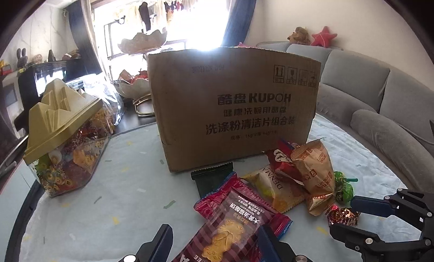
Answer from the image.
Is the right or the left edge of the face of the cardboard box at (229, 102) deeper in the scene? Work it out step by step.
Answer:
Normal (right, down, forward): [0.31, 0.40, -0.86]
Result: Right
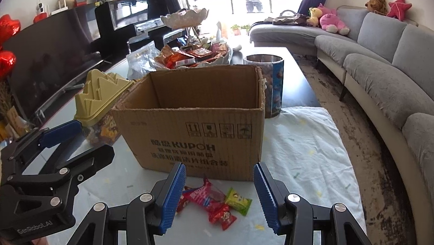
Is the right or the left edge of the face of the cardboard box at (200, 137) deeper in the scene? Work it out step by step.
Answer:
Normal (right, down, forward): [-0.19, 0.63, -0.75]
Result: Left
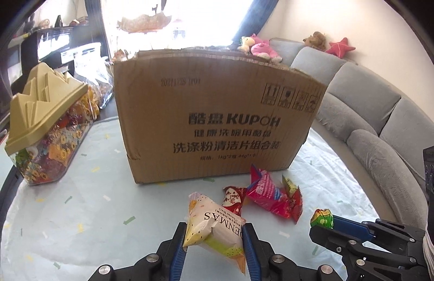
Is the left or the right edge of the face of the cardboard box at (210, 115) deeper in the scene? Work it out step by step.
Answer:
Normal (right, down, forward): [0.25, 0.58, -0.78]
Result: Right
